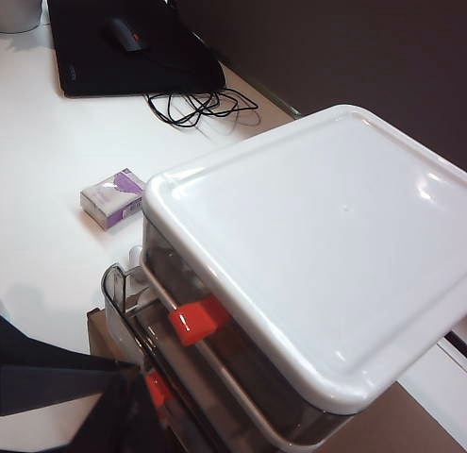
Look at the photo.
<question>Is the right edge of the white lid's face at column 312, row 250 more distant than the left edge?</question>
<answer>yep</answer>
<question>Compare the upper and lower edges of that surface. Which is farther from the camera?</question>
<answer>the upper edge</answer>
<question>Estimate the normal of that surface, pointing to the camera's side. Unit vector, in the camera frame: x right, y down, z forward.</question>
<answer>(0.22, -0.66, -0.72)</answer>
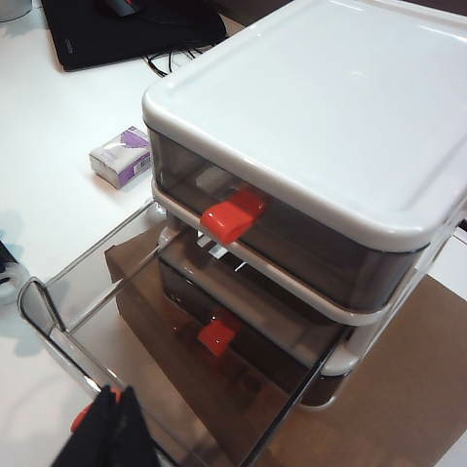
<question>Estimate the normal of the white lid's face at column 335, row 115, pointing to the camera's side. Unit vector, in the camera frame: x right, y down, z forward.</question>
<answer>(0.08, -0.64, -0.76)</answer>
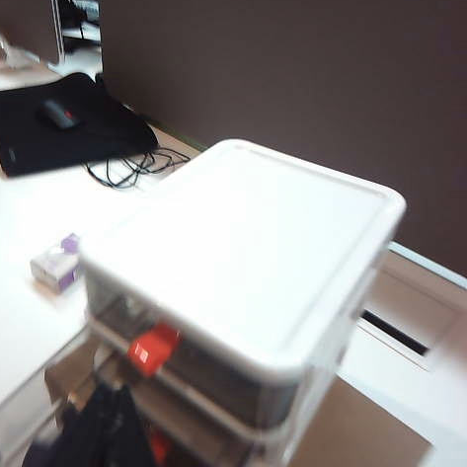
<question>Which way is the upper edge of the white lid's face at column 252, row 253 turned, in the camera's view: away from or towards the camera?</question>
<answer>away from the camera</answer>
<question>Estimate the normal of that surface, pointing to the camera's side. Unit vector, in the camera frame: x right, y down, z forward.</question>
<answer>(0.12, -0.77, -0.62)</answer>
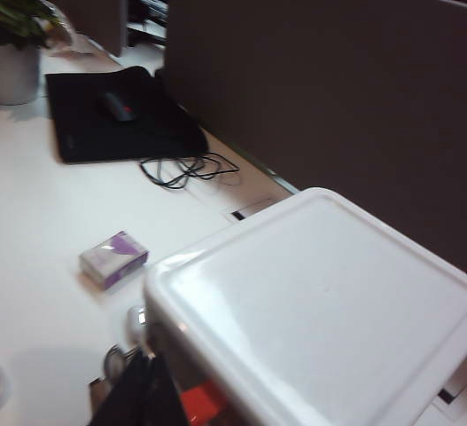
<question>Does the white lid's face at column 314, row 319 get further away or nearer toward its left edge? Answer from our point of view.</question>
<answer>nearer</answer>
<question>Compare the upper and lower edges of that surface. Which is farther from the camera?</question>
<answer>the upper edge</answer>
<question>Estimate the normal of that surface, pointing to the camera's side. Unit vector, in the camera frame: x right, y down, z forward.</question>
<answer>(0.21, -0.74, -0.63)</answer>
